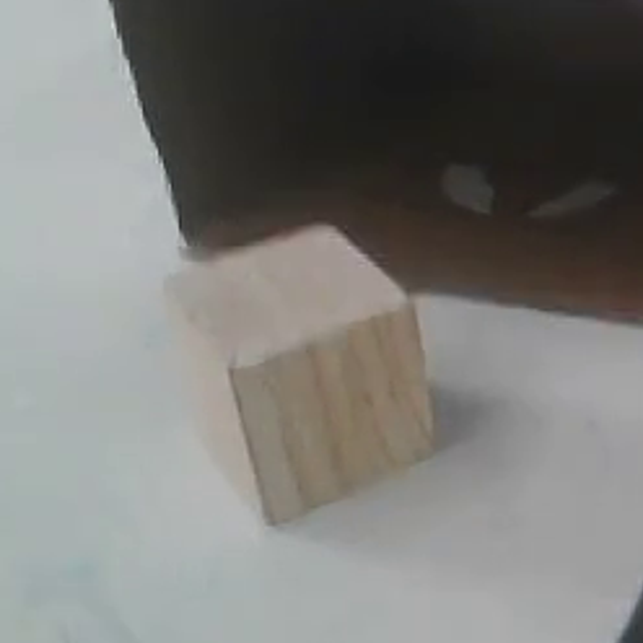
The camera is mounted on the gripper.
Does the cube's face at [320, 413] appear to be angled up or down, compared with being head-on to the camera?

down

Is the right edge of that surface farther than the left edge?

yes

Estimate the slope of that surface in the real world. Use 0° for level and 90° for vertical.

90 degrees

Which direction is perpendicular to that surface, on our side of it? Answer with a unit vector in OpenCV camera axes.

(0.41, 0.45, -0.80)

